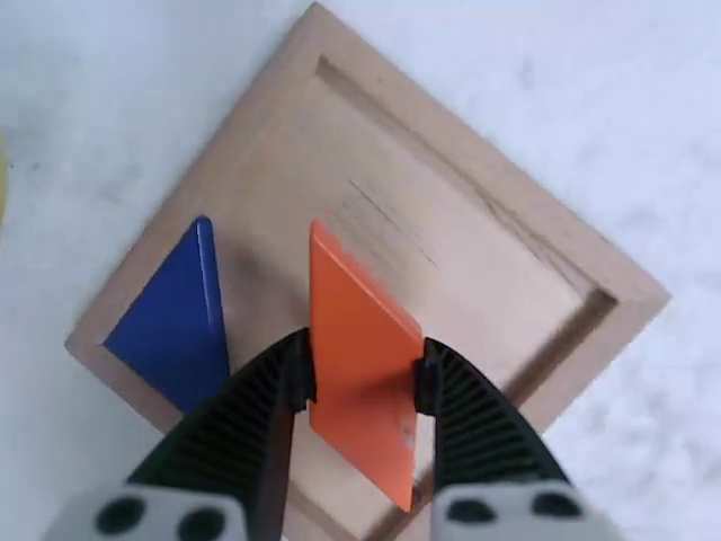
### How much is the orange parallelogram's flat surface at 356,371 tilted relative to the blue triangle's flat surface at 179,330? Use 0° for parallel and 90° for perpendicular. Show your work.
Normal (right, down, forward): [-0.11, 0.39, -0.92]
Other normal: [-0.10, 0.17, -0.98]
Result: 13 deg.

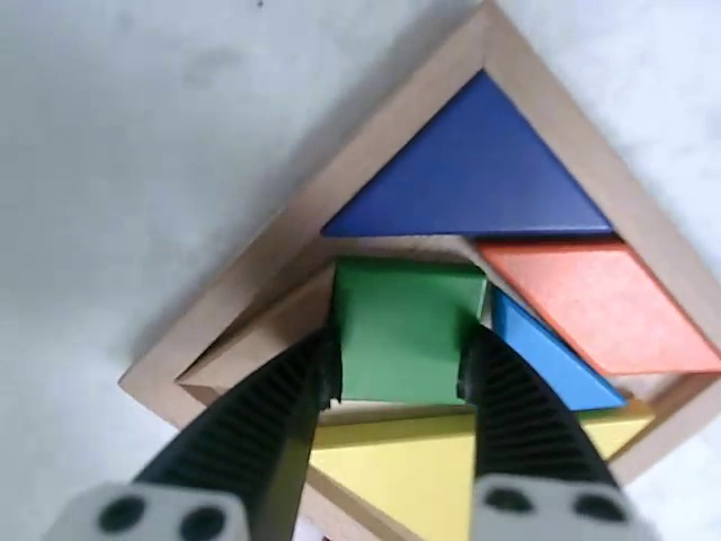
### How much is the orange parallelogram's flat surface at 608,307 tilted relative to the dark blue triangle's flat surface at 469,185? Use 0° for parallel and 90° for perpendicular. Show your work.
Normal (right, down, forward): [-0.05, 0.49, -0.87]
Other normal: [-0.01, 0.42, -0.91]
Result: 5 deg.

